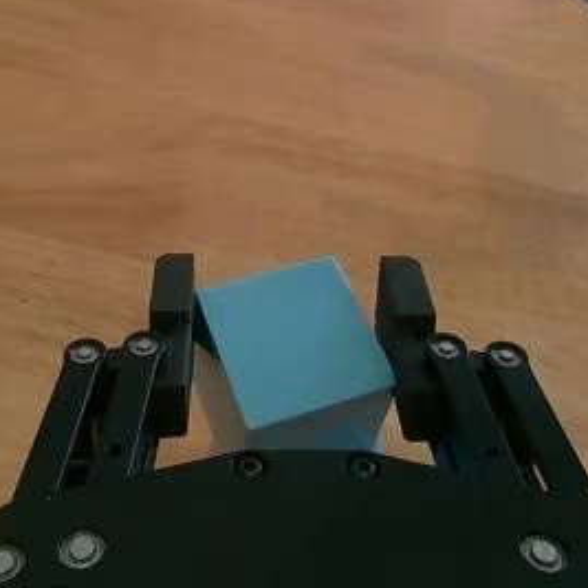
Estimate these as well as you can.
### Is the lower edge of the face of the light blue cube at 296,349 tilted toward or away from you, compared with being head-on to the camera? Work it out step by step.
Normal (right, down, forward): (0.05, -0.56, -0.83)
Result: toward

